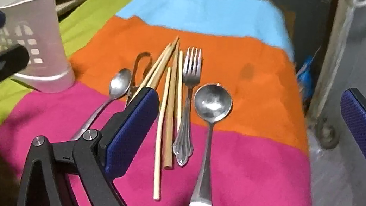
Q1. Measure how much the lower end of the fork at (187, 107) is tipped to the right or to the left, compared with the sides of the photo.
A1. 7 degrees to the left

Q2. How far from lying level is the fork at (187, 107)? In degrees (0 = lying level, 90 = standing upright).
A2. 1 degree

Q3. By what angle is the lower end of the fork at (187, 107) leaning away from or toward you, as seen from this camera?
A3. 49 degrees toward me

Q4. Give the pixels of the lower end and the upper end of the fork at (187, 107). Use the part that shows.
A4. (181, 166) and (196, 47)

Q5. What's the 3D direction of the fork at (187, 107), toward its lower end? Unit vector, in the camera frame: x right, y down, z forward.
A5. x=-0.12, y=0.69, z=-0.71

